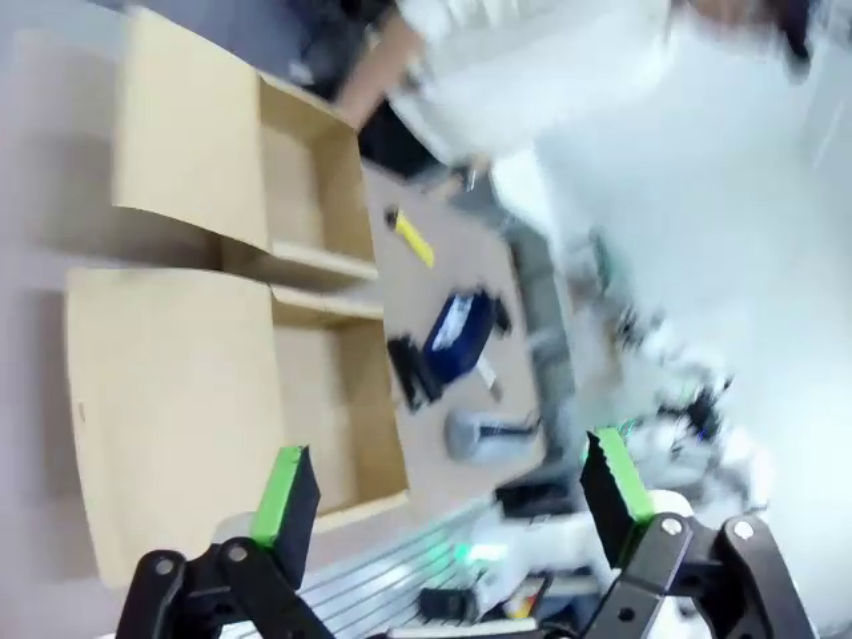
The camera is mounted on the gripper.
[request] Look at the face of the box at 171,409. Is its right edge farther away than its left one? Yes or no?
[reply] yes
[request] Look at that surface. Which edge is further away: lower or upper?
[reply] the upper edge
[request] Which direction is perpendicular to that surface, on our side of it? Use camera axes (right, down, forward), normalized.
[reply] [0.81, -0.28, -0.52]
